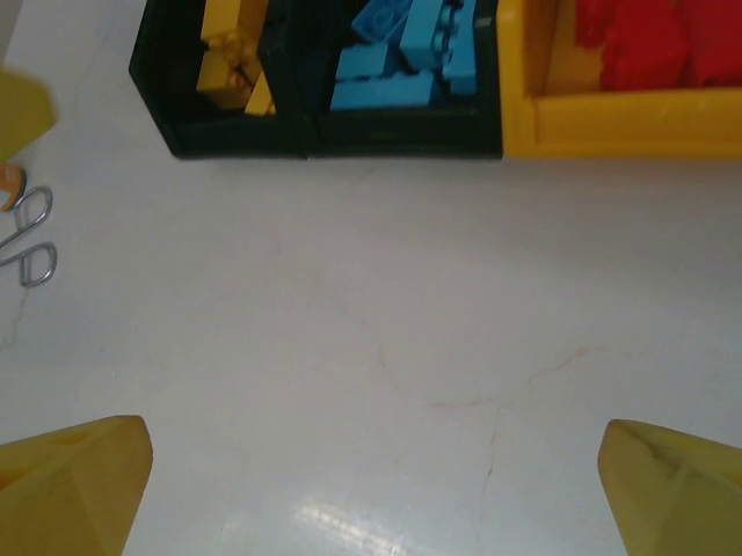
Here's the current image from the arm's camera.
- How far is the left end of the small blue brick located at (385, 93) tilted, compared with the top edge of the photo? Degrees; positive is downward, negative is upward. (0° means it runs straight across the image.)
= 5
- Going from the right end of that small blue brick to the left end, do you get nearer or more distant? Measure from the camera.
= More distant.
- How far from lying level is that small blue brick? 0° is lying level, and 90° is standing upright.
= 2 deg.
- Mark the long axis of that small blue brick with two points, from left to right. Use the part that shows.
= (329, 98) and (441, 88)
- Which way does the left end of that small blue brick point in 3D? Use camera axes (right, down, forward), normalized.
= (-0.90, -0.09, 0.43)
